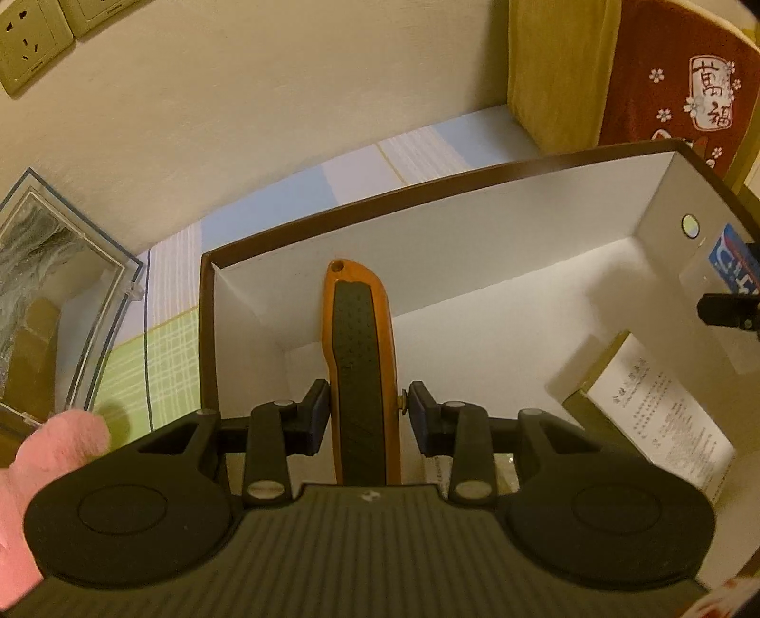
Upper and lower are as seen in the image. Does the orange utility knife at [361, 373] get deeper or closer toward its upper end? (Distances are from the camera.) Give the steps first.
Ends: upper [354, 258]; lower [369, 486]
Axis, lower to upper (right, down, forward): (-0.08, -0.91, 0.41)
Result: Deeper.
